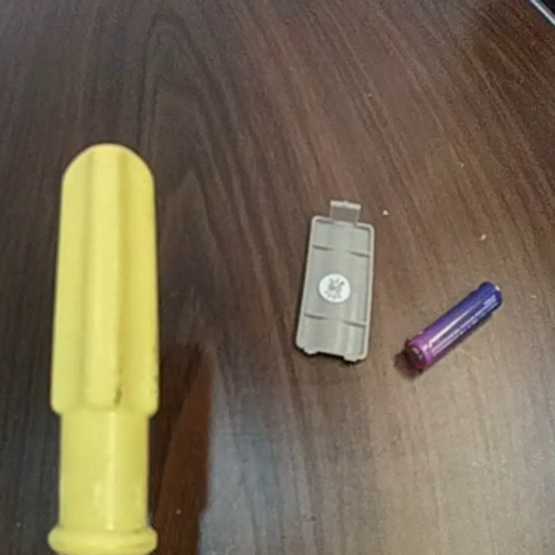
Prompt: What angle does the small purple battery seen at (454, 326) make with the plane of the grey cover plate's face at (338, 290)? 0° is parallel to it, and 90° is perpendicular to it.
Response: 1 degree

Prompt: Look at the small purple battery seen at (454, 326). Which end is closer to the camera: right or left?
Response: left

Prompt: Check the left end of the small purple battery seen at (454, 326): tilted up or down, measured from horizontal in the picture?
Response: down

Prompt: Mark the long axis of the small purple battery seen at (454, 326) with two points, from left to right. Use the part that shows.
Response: (409, 362) and (498, 289)

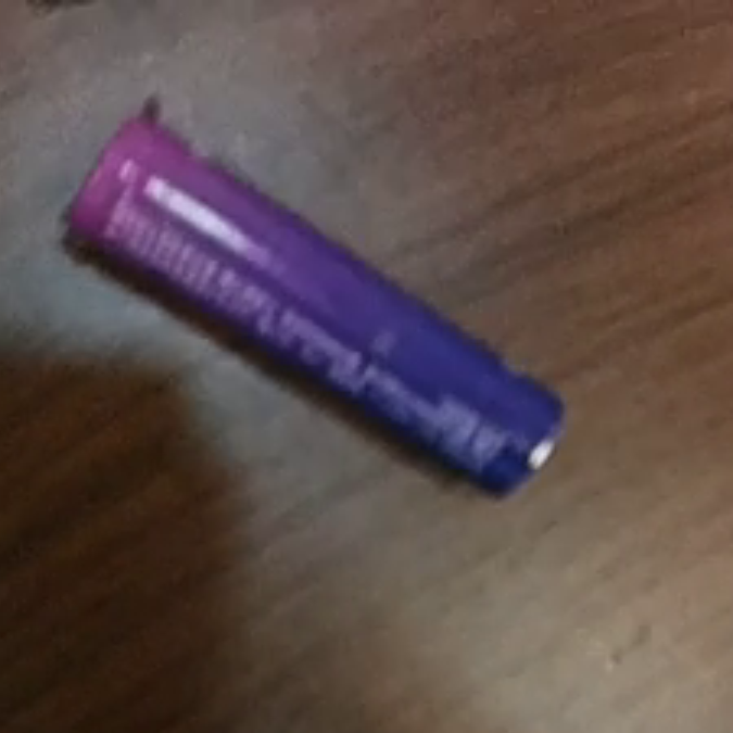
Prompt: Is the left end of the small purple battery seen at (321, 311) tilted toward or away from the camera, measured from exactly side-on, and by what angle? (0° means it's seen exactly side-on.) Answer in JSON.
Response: {"direction": "toward", "degrees": 5}

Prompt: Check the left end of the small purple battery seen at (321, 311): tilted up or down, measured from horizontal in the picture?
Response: up

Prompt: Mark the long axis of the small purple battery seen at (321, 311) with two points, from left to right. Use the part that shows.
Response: (90, 170) and (547, 458)

